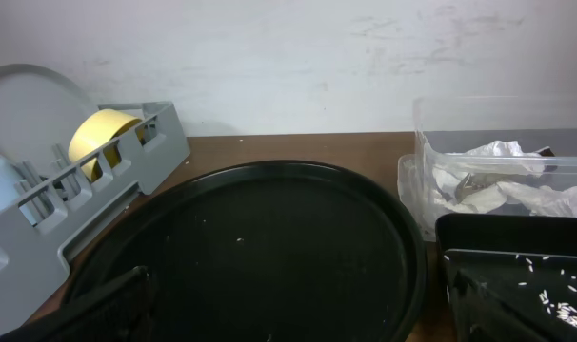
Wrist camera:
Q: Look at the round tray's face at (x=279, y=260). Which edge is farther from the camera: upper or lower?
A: upper
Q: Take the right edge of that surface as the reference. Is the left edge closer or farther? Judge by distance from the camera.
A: farther
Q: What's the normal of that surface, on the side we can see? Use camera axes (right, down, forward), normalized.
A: x=-0.12, y=-0.86, z=-0.49
